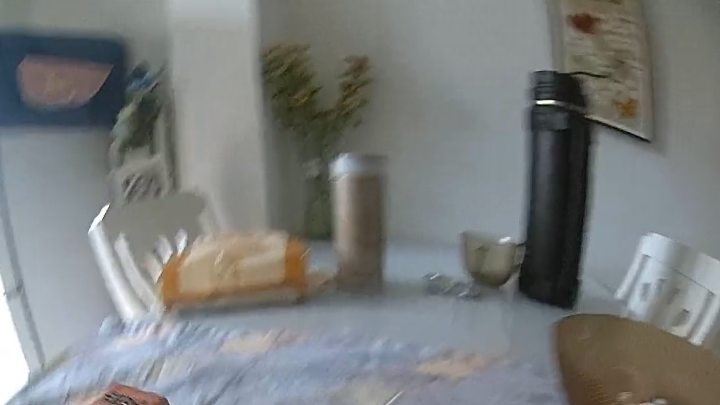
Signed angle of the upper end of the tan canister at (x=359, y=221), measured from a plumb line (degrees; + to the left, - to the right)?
0
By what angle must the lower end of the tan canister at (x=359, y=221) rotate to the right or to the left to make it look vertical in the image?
0°.
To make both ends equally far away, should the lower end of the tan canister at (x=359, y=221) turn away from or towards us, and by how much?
Turn it 5° towards us.
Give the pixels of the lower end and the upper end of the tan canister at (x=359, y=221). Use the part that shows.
(x=358, y=289) and (x=358, y=153)
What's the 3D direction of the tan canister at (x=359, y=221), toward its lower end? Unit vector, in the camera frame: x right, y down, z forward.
[-0.02, 1.00, 0.04]
